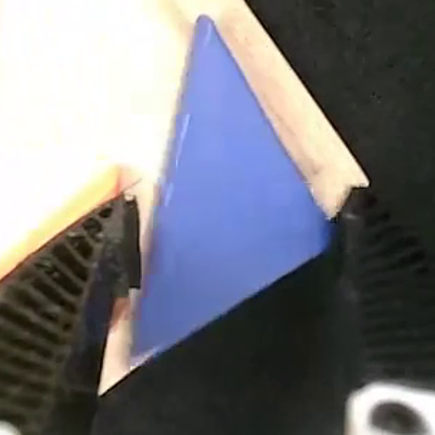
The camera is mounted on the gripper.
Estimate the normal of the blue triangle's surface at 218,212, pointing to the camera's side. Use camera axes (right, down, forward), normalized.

(0.13, 0.34, -0.93)

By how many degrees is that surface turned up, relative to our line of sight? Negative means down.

-20

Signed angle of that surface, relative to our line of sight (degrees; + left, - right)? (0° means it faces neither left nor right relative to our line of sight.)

-8

